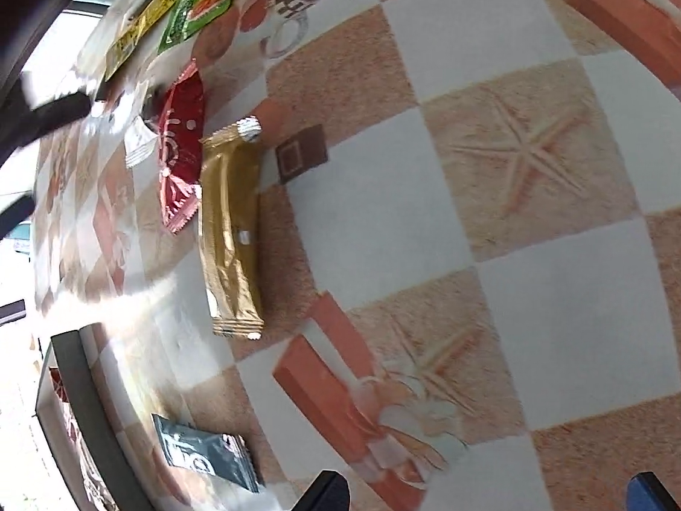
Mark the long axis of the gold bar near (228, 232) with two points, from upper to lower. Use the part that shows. (232, 121) and (239, 343)
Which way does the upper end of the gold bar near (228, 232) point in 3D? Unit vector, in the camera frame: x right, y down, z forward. (-0.05, -0.99, -0.09)
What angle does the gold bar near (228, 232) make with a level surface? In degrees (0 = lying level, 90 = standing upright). 6°
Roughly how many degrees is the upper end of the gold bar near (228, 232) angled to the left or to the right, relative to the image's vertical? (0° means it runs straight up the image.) to the left by 2°
